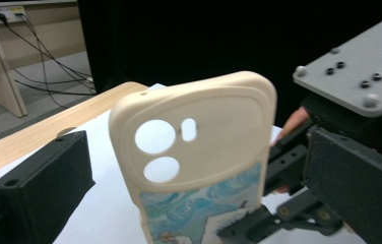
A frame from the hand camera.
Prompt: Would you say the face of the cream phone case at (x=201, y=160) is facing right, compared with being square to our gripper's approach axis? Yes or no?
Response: Yes

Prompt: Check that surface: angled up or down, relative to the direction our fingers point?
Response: Down

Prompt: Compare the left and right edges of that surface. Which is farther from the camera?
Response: Right

